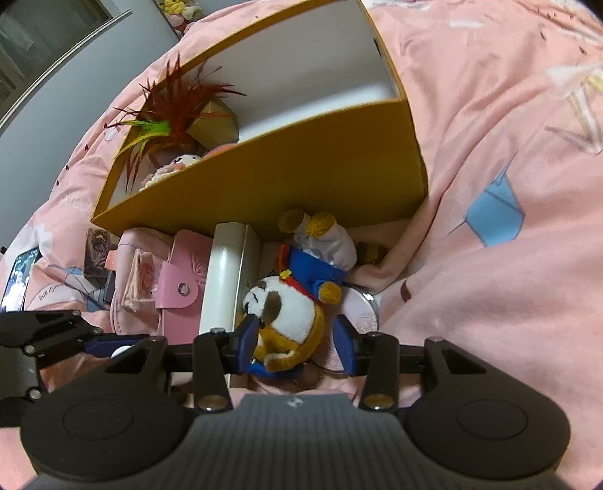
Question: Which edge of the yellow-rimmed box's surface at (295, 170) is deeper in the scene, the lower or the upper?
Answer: The lower edge.

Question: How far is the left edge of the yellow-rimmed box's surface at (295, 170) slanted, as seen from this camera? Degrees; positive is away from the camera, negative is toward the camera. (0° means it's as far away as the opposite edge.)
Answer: 5

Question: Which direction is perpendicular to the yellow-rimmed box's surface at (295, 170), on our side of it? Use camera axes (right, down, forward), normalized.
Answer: (-0.04, 0.91, -0.41)

